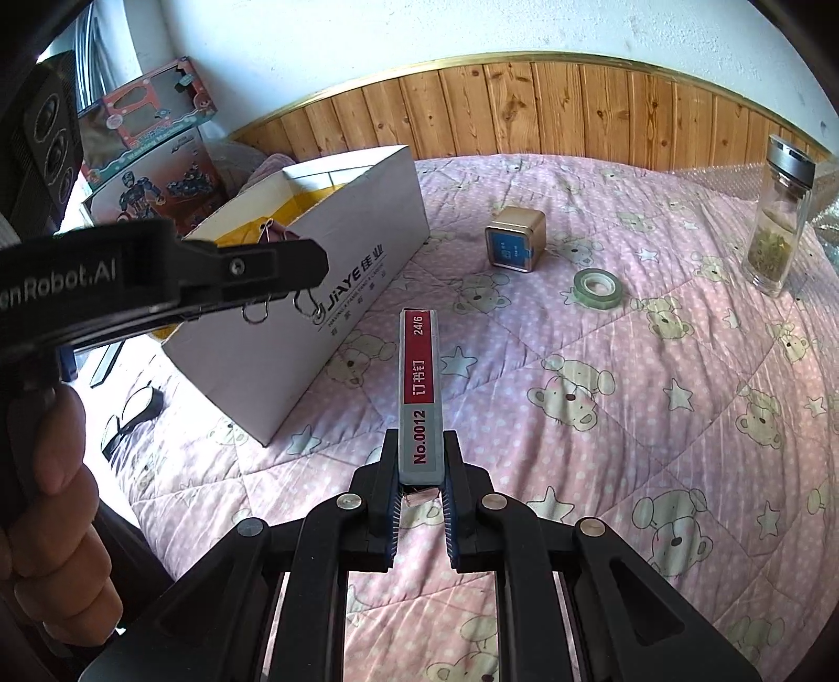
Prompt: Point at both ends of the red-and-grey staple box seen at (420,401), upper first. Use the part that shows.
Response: (419,308) and (421,493)

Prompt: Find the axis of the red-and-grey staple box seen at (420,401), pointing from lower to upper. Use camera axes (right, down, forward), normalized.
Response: x=-0.01, y=-0.82, z=0.58

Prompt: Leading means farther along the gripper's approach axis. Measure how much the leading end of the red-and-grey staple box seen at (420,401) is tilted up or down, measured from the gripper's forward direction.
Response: 42 degrees up

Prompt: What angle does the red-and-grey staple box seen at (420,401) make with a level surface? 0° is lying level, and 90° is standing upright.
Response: 8 degrees

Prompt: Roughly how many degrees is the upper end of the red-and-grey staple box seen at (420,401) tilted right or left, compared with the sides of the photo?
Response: 1 degree left

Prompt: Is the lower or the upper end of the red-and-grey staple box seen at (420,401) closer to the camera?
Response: the lower end

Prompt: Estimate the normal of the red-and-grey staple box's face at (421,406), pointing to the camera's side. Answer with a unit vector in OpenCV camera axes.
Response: x=0.02, y=-0.58, z=-0.82

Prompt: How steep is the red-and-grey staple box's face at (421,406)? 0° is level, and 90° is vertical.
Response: 15 degrees

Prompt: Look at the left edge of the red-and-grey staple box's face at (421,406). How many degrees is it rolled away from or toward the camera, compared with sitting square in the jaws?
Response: 1 degree toward the camera

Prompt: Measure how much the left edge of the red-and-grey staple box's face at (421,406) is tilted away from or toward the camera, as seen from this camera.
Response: 1 degree toward the camera

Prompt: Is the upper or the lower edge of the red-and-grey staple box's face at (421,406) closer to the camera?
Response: the lower edge

